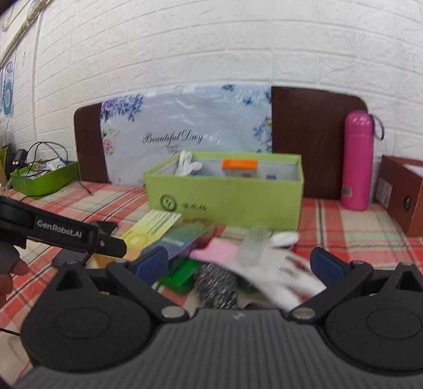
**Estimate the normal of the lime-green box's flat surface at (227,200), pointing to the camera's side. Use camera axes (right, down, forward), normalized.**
[-0.33, 0.43, -0.84]

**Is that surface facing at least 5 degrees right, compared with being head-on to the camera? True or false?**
False.

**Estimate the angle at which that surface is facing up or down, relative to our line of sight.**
Down by 28 degrees.

